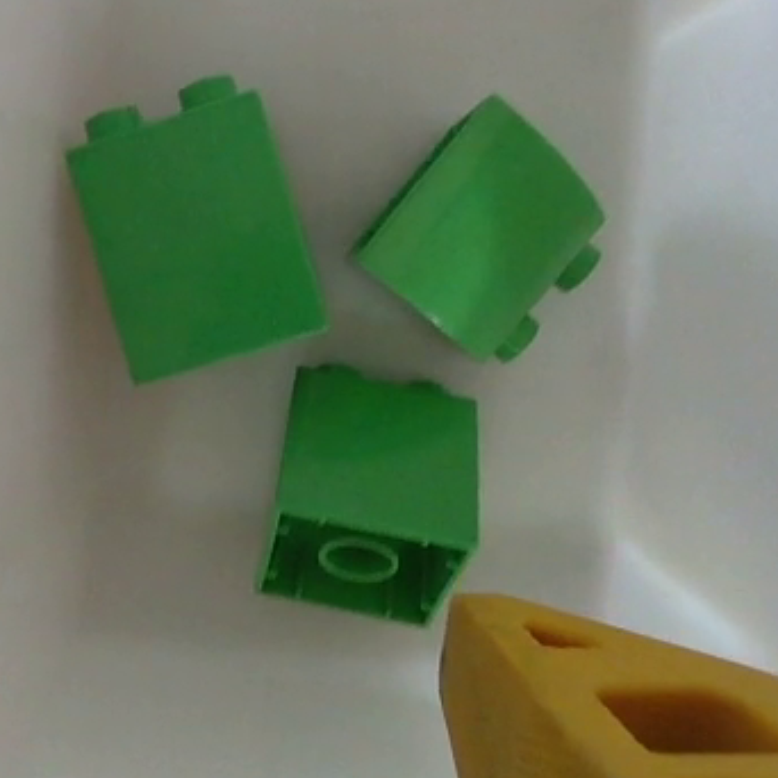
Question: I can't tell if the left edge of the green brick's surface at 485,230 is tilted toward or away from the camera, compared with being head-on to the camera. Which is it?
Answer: Toward

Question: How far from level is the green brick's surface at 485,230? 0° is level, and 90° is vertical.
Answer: 13 deg

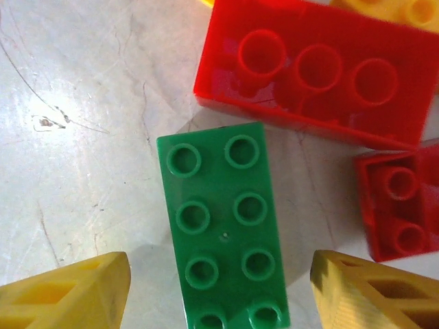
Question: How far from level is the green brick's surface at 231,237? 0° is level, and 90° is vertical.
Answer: 1 deg

